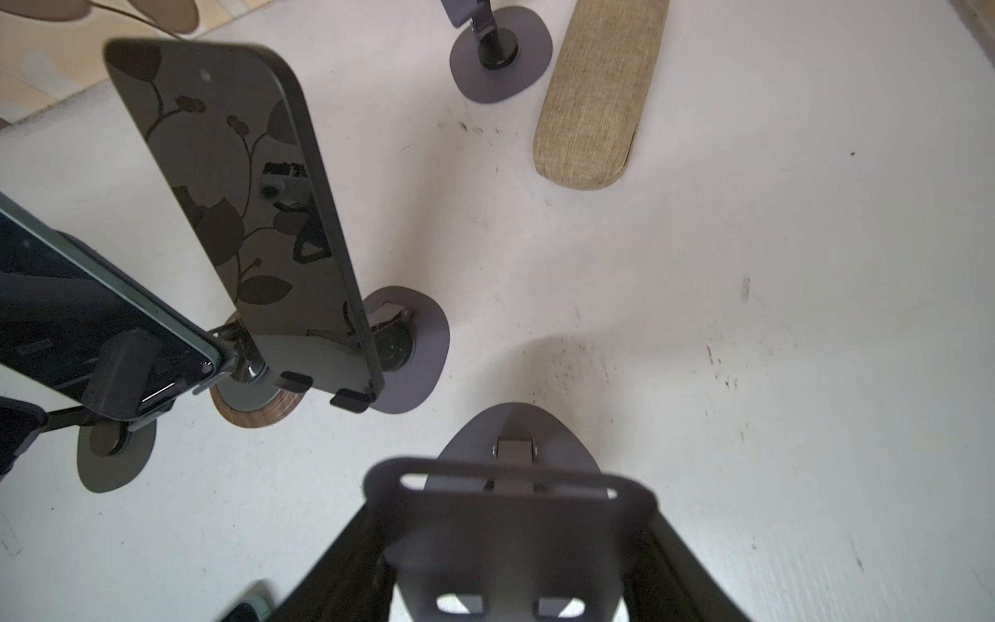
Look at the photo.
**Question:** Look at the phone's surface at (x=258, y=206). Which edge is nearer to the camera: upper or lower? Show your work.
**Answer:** Normal (right, down, forward): [-0.22, 0.60, -0.77]
Result: The upper edge

